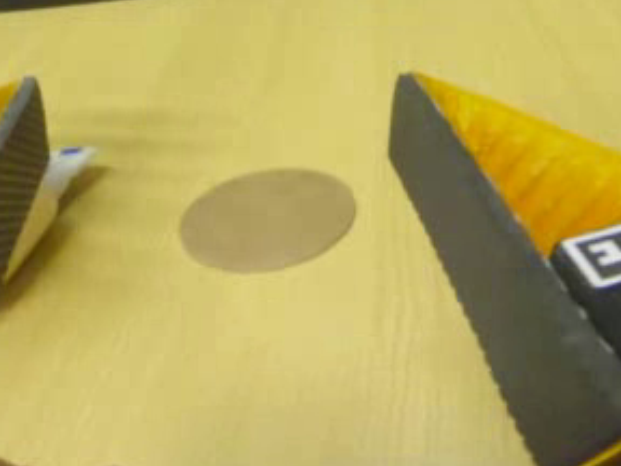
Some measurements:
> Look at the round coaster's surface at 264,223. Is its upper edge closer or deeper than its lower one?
Deeper
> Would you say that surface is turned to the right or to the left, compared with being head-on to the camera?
Left
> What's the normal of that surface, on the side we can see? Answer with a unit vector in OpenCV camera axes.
(-0.23, -0.65, -0.72)
